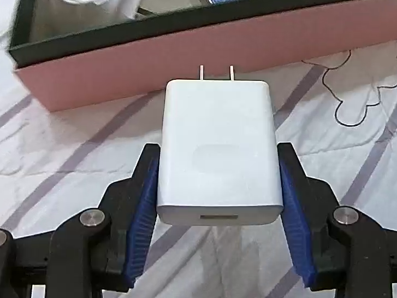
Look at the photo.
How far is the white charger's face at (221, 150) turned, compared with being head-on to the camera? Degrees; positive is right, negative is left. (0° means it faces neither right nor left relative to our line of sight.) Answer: 0
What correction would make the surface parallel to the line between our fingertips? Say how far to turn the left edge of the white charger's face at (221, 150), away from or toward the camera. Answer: Turn it 2 deg toward the camera.
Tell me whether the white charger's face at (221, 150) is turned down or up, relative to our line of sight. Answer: Up.
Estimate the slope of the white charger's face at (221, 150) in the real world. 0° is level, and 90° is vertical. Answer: 6 deg.
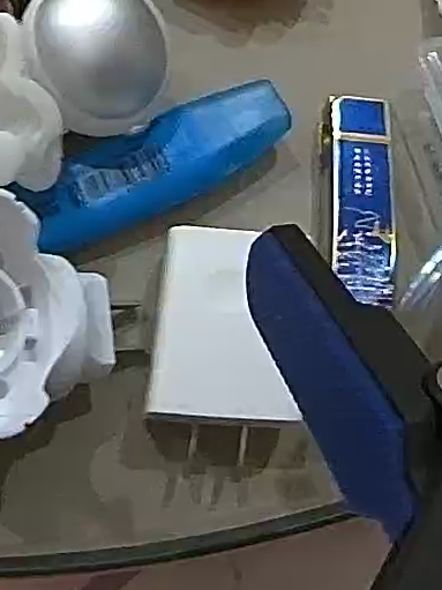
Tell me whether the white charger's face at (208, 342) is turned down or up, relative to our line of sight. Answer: Up.
